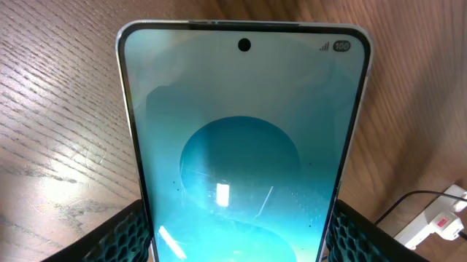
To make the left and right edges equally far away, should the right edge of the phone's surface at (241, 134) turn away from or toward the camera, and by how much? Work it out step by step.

Normal (right, down, forward): (-0.05, 0.41, -0.91)
Result: turn it 1 degree away from the camera

